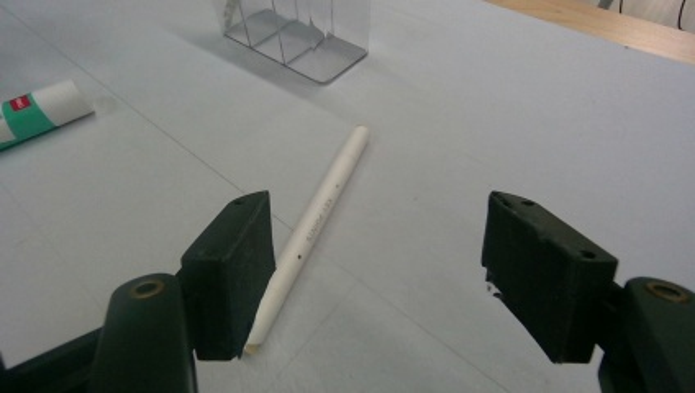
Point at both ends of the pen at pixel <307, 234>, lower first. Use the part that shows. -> <244, 352> and <364, 126>
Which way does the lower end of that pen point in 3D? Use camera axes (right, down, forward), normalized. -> (-0.38, 0.77, -0.51)
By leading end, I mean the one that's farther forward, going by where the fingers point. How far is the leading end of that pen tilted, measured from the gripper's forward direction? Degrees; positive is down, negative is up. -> -39
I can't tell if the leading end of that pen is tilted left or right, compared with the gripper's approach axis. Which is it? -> right
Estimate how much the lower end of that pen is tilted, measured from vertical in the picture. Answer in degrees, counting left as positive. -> 28
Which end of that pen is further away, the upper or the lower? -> upper
